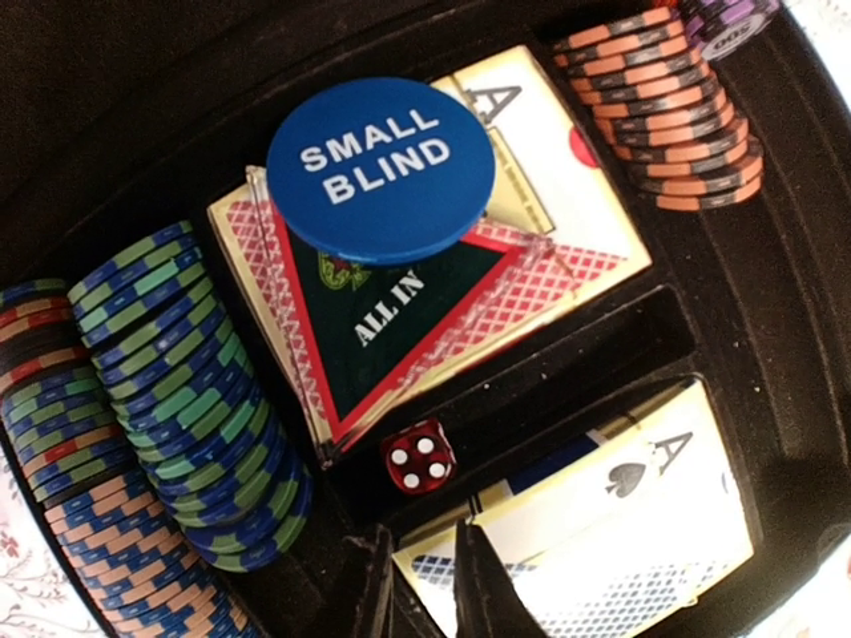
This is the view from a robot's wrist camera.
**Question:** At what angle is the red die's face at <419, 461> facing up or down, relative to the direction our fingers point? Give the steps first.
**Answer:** Normal (right, down, forward): (0.05, -0.06, -1.00)
Fingers: (0.00, -0.44, 0.90)
Result: Up by 30°

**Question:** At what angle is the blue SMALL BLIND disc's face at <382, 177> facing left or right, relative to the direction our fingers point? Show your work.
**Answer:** Normal (right, down, forward): (0.10, -0.27, -0.96)
Fingers: (0.00, -0.44, 0.90)
Result: Right by 7°

